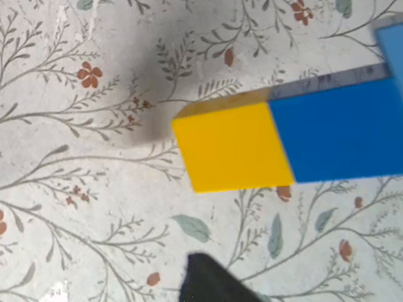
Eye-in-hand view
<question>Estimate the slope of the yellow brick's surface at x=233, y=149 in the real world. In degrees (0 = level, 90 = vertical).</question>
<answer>67°</answer>
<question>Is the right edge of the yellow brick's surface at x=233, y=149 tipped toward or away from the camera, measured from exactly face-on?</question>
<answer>toward</answer>
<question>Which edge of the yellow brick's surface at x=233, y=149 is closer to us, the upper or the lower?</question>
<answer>upper</answer>
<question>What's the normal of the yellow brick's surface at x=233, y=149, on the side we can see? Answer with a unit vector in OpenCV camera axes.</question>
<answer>[-0.30, 0.32, -0.90]</answer>
